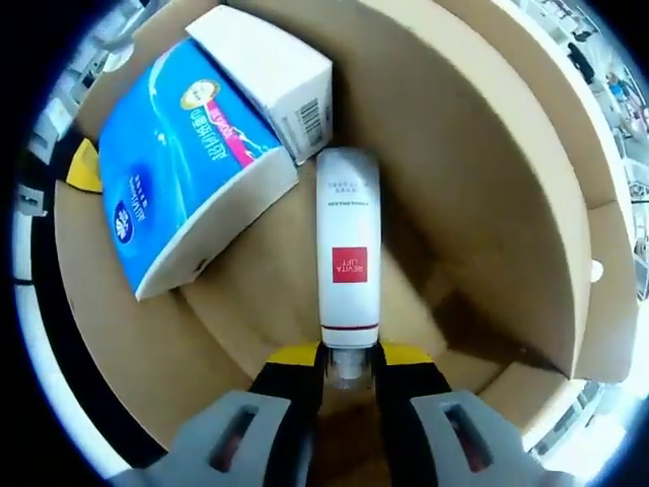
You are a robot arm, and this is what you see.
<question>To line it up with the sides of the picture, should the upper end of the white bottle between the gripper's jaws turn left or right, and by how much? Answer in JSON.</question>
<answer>{"turn": "none", "degrees": 0}</answer>
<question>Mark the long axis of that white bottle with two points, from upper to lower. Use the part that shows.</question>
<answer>(348,148) and (348,380)</answer>
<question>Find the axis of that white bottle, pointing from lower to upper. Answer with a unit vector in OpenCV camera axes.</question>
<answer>x=-0.01, y=-1.00, z=-0.03</answer>
